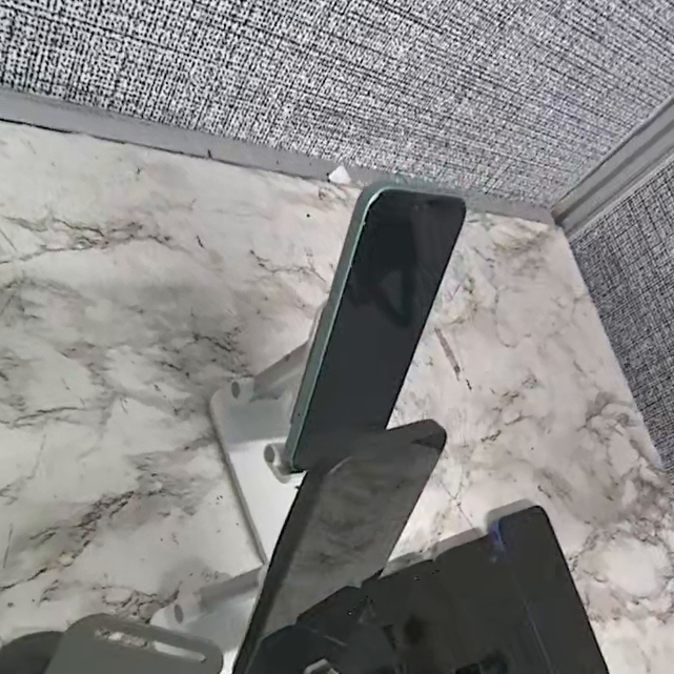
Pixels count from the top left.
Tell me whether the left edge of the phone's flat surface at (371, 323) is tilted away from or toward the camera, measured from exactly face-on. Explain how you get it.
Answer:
Normal (right, down, forward): (0.60, 0.48, -0.64)
Result: toward
